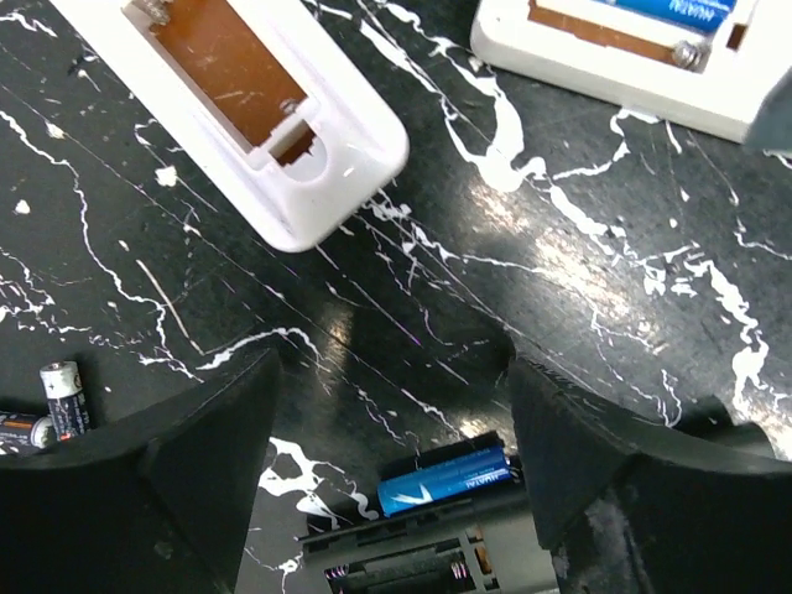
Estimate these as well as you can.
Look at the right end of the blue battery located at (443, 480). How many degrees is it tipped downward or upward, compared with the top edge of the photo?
Up by 18°.
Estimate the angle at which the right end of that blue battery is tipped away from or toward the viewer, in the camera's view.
Toward by 5°.
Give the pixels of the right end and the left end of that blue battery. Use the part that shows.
(506, 459) and (380, 501)
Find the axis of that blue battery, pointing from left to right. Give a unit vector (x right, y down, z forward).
(0.94, -0.34, -0.06)
